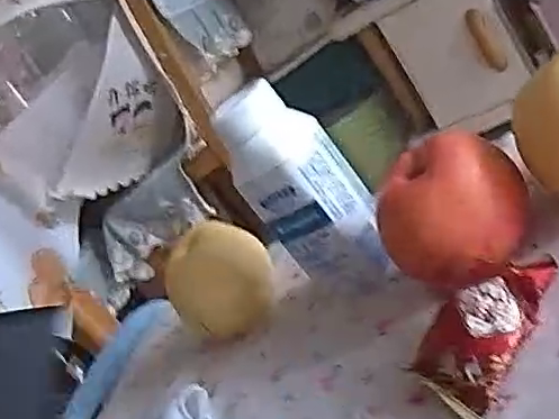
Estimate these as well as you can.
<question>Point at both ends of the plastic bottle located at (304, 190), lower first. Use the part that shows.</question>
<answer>(374, 287) and (236, 92)</answer>
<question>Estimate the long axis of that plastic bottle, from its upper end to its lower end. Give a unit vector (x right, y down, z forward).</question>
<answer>[0.59, 0.78, 0.21]</answer>
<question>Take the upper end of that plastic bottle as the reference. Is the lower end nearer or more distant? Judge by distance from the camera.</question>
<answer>More distant</answer>
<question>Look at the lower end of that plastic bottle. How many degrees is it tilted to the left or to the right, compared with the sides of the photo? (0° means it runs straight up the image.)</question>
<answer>Right by 35 degrees</answer>
